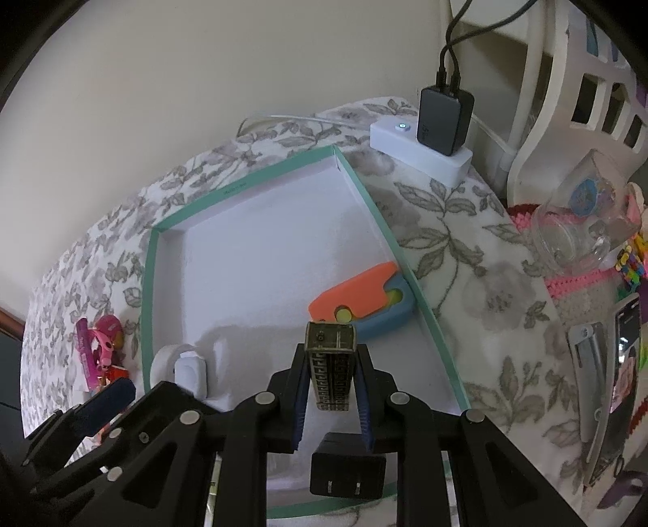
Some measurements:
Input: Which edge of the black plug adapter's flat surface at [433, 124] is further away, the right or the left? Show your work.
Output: Normal (right, down, forward): x=-0.65, y=0.70, z=-0.28
Result: left
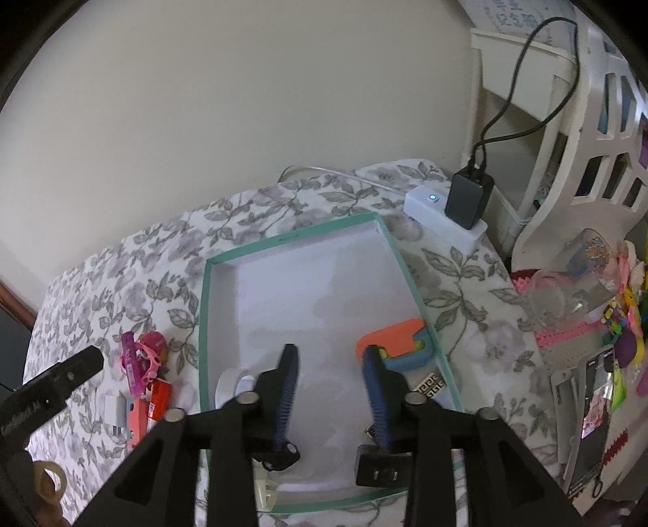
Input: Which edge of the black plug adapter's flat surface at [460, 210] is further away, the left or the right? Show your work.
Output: Normal (right, down, forward): x=-0.73, y=0.59, z=-0.34
Result: left
